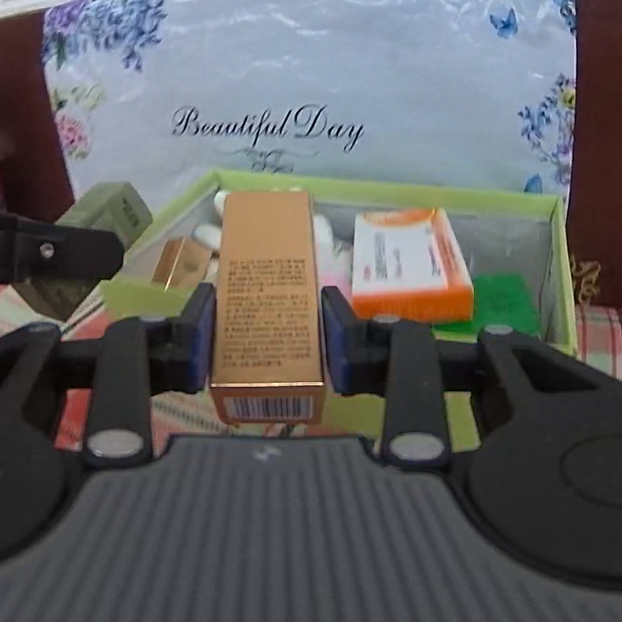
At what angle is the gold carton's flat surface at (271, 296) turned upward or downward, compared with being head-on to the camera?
40 deg upward.
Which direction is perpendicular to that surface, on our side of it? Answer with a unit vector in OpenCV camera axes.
x=-0.01, y=-0.61, z=-0.79
